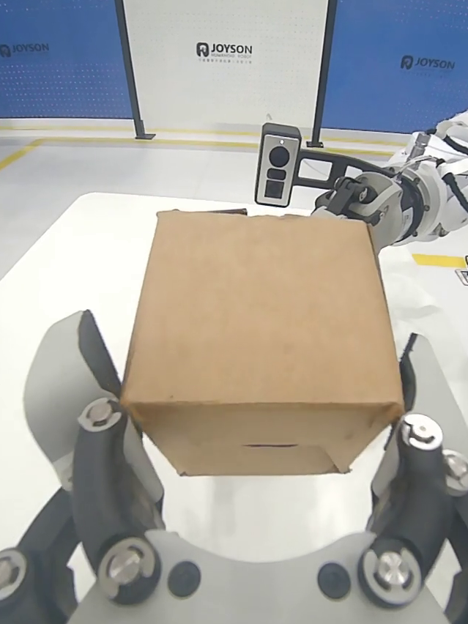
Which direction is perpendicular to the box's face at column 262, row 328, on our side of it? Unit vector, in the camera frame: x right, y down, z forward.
[-0.02, -0.59, -0.81]
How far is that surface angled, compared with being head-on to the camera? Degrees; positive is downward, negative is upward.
-33
